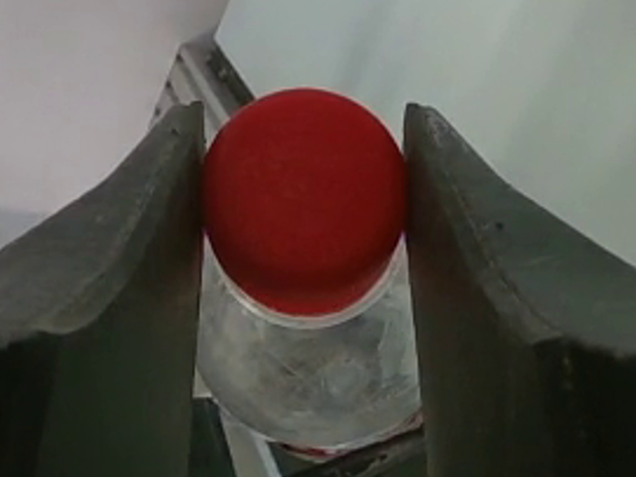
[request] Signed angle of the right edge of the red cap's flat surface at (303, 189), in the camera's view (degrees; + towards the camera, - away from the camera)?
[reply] 1
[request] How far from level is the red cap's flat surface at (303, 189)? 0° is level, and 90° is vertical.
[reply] 57 degrees
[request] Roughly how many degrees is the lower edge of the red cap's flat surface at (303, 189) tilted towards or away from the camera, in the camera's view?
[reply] towards the camera by 9 degrees
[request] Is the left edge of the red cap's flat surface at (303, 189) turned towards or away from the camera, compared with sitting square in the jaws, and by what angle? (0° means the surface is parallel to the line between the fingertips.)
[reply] 0 degrees
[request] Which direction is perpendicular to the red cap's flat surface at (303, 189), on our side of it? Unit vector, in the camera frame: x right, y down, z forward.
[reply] x=-0.01, y=-0.11, z=-0.99
